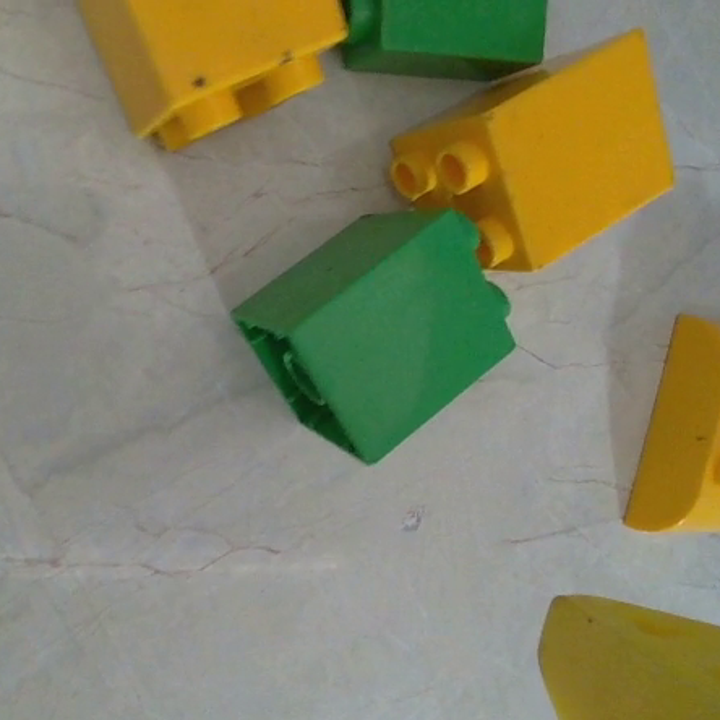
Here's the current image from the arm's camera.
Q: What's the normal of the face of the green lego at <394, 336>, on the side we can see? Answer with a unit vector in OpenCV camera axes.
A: x=0.48, y=0.15, z=-0.87
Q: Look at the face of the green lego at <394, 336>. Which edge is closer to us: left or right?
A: the left edge
